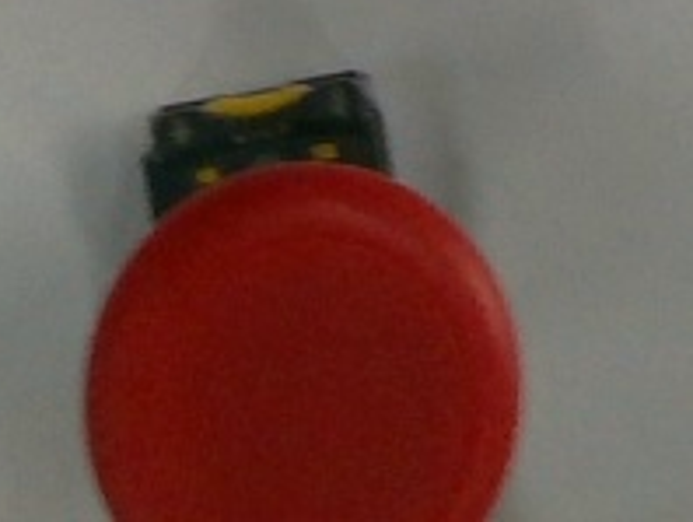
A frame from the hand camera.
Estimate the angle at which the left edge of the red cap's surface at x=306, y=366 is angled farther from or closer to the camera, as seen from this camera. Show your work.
Normal (right, down, forward): [0.06, 0.23, -0.97]
Result: 2 degrees closer.
